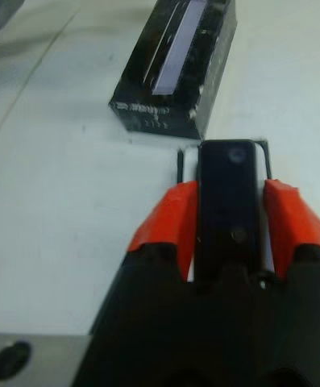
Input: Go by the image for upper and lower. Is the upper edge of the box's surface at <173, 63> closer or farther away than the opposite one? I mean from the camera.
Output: Farther away.
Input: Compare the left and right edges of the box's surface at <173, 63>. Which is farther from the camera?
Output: The left edge.
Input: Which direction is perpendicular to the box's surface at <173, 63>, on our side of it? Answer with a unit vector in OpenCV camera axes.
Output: (-0.33, -0.39, -0.86)
